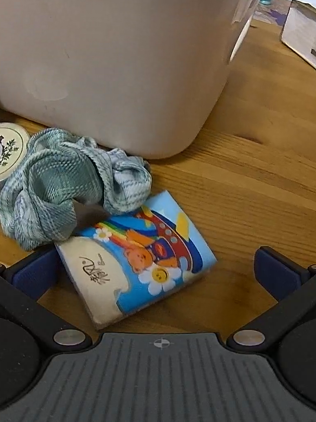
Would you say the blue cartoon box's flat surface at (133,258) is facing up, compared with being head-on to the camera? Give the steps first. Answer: Normal (right, down, forward): (0.11, -0.50, -0.86)
Result: yes
